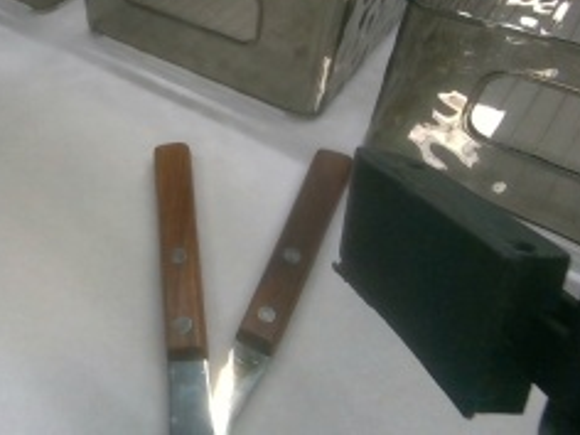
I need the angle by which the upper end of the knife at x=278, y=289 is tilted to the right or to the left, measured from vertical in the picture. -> right by 24°
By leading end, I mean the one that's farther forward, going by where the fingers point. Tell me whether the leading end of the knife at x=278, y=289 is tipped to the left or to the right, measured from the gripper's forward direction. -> right
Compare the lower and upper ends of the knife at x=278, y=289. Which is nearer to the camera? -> lower
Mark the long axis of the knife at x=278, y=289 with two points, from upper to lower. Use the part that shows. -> x=339, y=154 and x=214, y=431
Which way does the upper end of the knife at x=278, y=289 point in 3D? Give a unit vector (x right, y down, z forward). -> [0.35, -0.73, 0.58]
